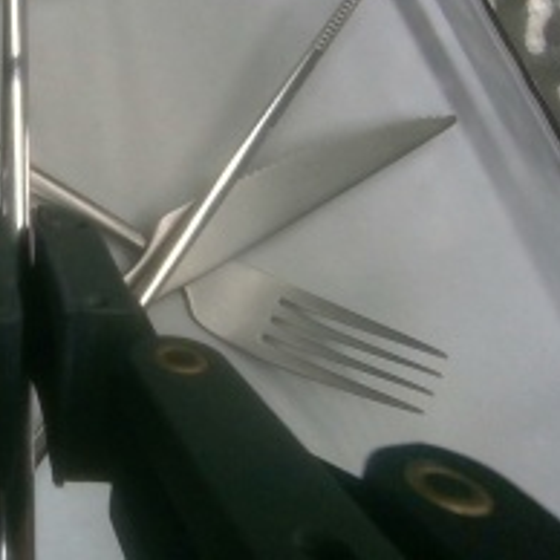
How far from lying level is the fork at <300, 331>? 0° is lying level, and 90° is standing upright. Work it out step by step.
Ends: right <437, 382>; left <185, 288>
Axis, left to right (right, down, forward): (0.82, 0.32, 0.47)
Up: (0.48, -0.08, -0.88)
Result: 3 degrees.
